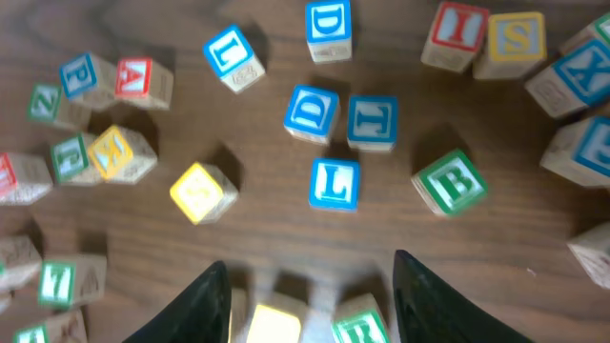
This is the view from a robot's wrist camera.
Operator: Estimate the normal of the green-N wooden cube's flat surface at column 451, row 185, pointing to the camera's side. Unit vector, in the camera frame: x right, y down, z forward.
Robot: [-0.18, -0.10, -0.98]
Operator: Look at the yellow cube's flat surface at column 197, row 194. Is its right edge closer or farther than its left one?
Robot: Closer.
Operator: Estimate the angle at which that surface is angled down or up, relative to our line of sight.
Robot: Up by 1 deg.
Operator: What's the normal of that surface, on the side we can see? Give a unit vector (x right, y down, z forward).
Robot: [-0.16, -0.08, -0.98]
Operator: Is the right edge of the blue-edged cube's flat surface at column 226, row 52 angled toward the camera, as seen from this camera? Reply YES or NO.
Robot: YES
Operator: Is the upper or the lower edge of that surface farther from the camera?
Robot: Upper.
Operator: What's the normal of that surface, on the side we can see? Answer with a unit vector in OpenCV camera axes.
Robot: [-0.17, -0.10, -0.98]
